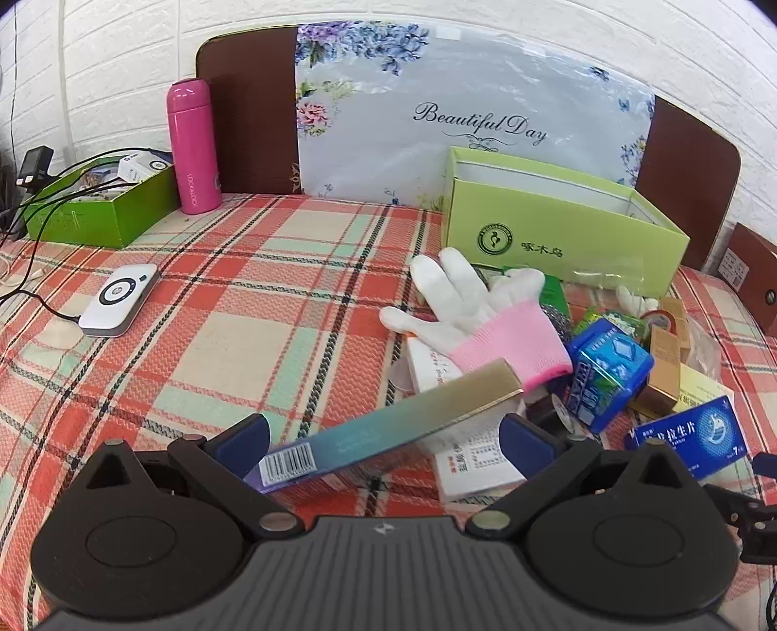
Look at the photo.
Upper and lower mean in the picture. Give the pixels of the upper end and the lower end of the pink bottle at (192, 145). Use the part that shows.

(188, 79) and (202, 213)

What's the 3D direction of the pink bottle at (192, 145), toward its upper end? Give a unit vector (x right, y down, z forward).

x=0.06, y=-0.80, z=-0.60

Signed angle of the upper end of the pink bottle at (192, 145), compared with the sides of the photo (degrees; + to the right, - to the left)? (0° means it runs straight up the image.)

-6

